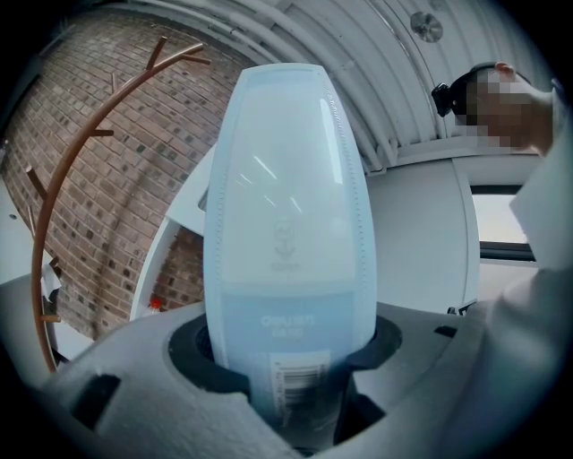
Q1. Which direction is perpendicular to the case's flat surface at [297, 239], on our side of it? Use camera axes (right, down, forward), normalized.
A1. (0.00, -0.15, -0.99)

